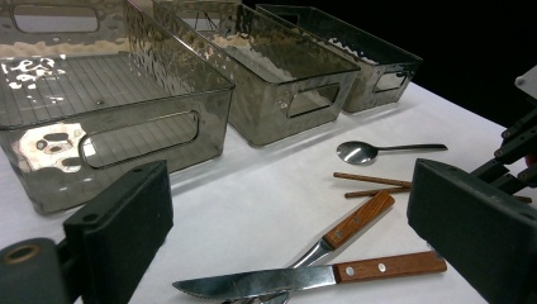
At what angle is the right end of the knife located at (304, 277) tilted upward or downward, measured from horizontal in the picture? upward by 6°
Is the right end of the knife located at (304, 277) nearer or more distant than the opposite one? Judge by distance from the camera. more distant
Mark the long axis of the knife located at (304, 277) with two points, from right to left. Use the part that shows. (445, 261) and (172, 292)
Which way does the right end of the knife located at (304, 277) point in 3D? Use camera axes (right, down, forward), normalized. (0.96, 0.02, 0.26)
